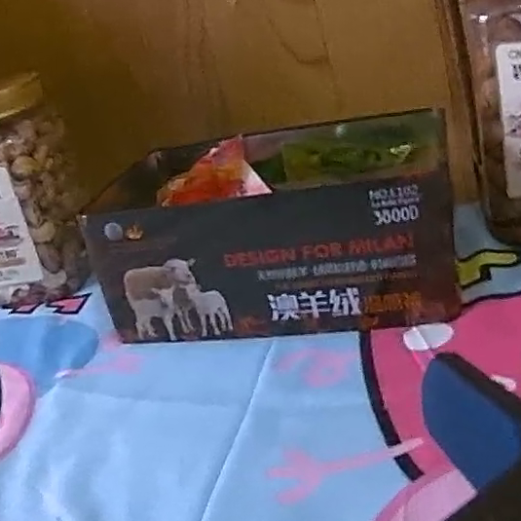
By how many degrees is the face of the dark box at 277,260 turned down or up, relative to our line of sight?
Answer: 27 deg down
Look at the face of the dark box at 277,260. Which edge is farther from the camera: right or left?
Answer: The left edge
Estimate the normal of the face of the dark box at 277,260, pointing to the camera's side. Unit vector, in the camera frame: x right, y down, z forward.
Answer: [-0.22, 0.44, -0.87]
